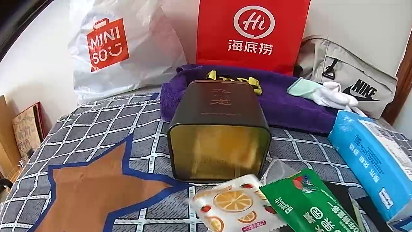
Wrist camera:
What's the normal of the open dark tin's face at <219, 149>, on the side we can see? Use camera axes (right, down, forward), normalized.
x=-0.05, y=0.45, z=-0.89
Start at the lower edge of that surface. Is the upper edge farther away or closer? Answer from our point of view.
Closer.
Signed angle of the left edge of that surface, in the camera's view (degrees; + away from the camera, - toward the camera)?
0
